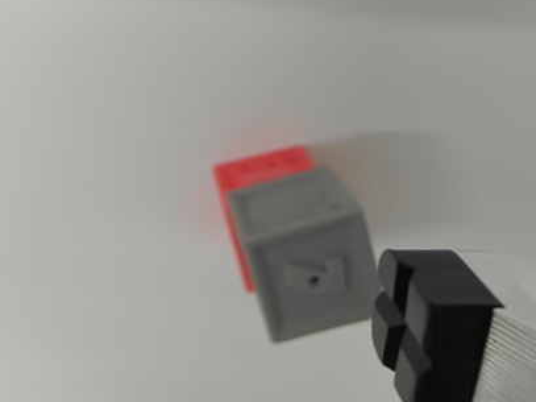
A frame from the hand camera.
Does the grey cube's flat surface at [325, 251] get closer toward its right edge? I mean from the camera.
no
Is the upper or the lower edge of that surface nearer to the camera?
upper
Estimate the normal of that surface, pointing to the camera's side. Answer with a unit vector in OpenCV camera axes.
[0.15, 0.36, -0.92]
